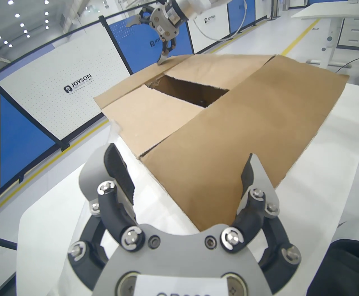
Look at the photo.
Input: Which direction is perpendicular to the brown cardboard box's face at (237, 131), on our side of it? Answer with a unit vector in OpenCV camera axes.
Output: [-0.16, -0.57, -0.80]
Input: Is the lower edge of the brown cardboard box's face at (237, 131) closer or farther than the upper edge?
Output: closer
